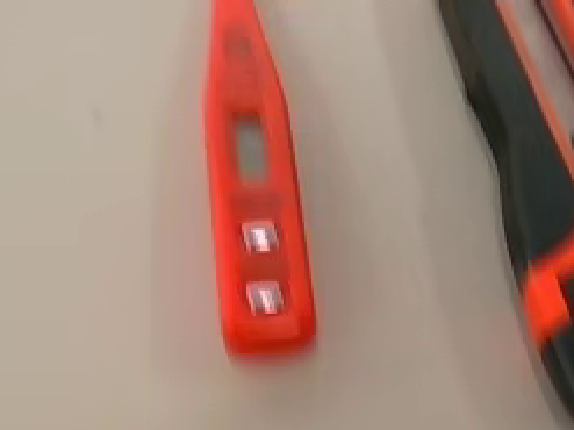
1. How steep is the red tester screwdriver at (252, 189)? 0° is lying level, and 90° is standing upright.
2 deg.
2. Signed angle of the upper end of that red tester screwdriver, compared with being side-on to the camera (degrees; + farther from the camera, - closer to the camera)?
43
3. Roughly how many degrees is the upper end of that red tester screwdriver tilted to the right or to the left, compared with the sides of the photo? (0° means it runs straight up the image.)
To the left by 6 deg.
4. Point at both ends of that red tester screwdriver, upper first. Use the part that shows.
(233, 0) and (270, 355)
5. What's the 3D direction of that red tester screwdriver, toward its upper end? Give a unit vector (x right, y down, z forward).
x=-0.09, y=-0.76, z=0.64
